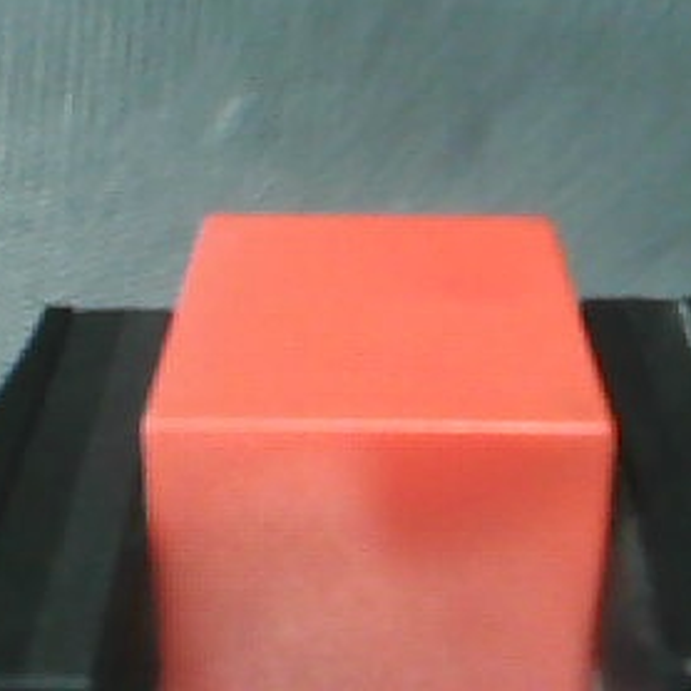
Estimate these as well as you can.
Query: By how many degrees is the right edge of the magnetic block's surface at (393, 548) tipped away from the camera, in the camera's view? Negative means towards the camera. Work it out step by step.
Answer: Normal (right, down, forward): [0.01, 0.56, -0.83]
Result: 3
